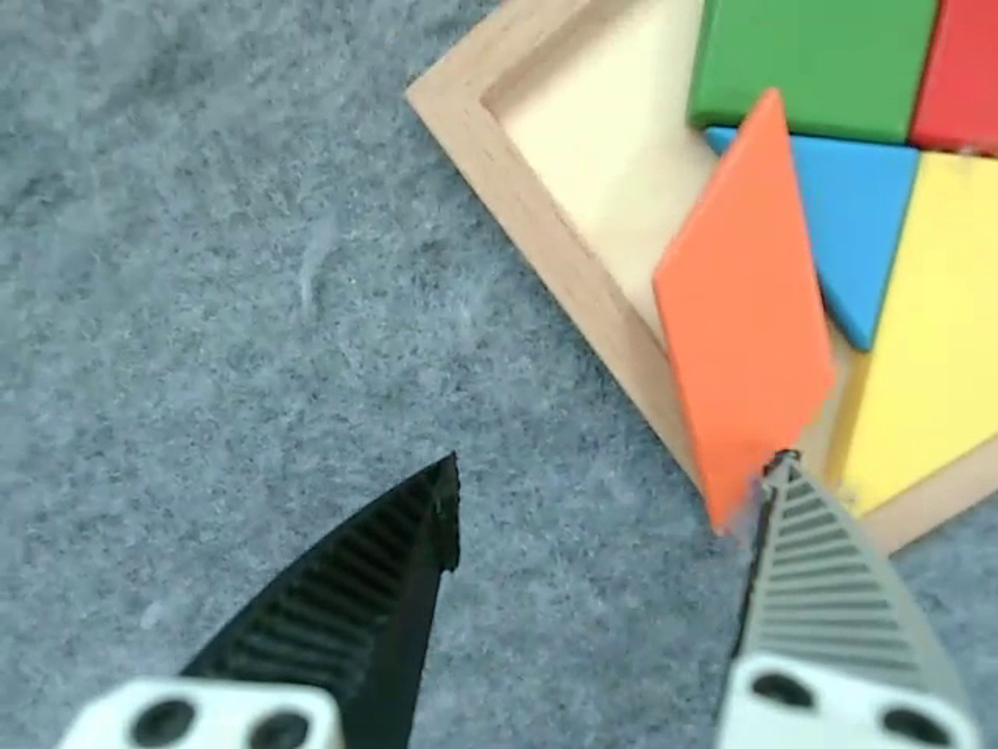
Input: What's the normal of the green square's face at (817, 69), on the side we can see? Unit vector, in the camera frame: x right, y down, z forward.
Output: (-0.12, 0.22, -0.97)
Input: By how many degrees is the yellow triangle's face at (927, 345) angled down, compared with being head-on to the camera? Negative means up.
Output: 12
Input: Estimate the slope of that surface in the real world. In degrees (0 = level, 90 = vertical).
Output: 1 deg
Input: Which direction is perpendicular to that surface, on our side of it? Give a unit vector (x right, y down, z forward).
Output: (-0.10, 0.23, -0.97)
